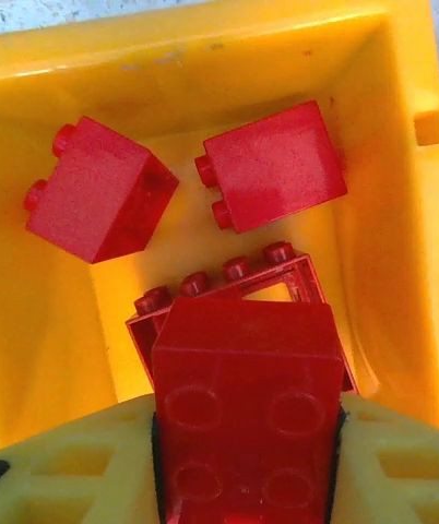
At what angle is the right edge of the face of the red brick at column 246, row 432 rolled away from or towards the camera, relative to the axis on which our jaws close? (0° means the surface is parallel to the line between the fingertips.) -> 2° towards.
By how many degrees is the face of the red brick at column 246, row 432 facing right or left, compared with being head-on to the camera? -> 3° left.
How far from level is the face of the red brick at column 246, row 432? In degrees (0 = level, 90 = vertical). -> 14°.
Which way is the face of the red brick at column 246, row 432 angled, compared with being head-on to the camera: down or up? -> Down.
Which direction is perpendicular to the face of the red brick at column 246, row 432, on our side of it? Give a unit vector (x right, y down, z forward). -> (-0.10, 0.33, -0.94)
